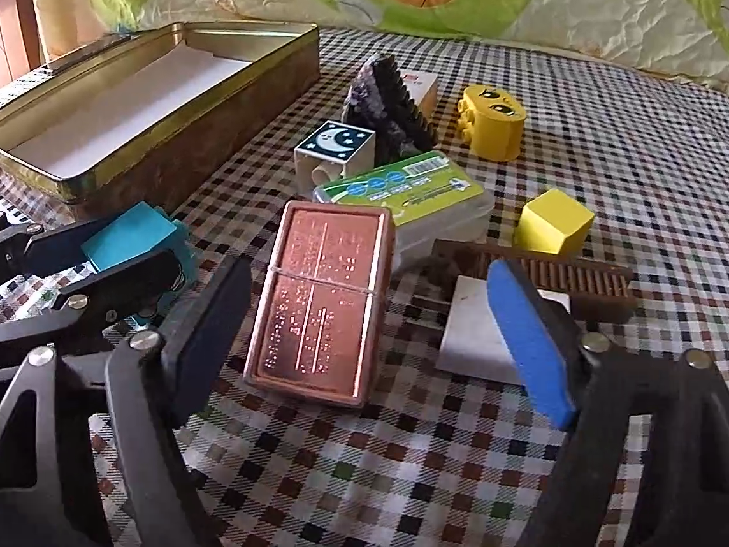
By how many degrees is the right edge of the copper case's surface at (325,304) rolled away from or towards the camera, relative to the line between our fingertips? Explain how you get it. Normal (right, down, forward): x=-0.12, y=-0.34, z=-0.93
Line between the fingertips: x=1.00, y=0.00, z=0.00
Result: 6° towards the camera
